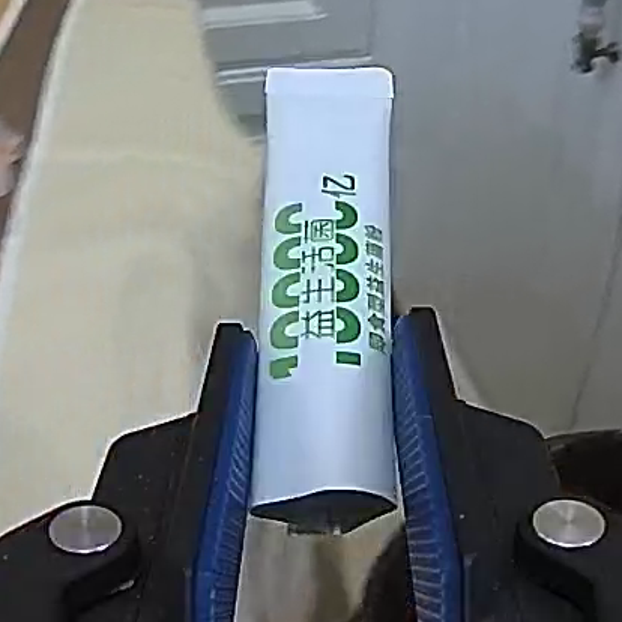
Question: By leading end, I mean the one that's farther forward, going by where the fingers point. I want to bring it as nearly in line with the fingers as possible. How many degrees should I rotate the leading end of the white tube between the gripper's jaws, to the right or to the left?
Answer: Turn it to the left by 1 degree

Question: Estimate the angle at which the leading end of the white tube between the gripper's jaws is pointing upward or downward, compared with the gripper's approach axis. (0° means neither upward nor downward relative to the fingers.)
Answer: Upward by 27 degrees

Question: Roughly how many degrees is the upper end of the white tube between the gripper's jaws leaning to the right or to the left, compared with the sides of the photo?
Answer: 0 degrees

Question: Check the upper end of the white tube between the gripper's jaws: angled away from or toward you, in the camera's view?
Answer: Away from me

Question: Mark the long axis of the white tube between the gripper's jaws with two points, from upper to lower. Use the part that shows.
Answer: 330,67 and 326,532

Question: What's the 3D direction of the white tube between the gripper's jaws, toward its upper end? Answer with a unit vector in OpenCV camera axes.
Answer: [0.02, -0.81, 0.59]

